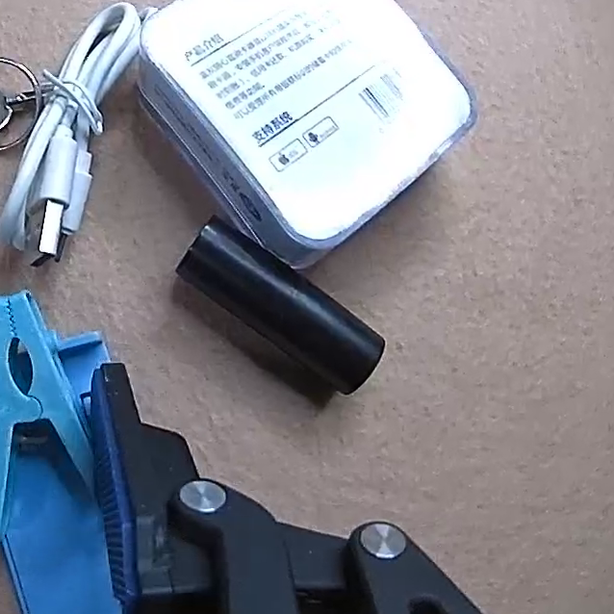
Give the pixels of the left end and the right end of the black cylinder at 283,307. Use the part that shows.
192,242 and 372,372
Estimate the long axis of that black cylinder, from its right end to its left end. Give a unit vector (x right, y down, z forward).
[-0.80, -0.57, -0.18]
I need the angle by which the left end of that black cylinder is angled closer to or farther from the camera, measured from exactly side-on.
closer by 9°
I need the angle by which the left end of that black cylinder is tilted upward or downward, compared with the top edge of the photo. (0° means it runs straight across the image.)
up by 36°
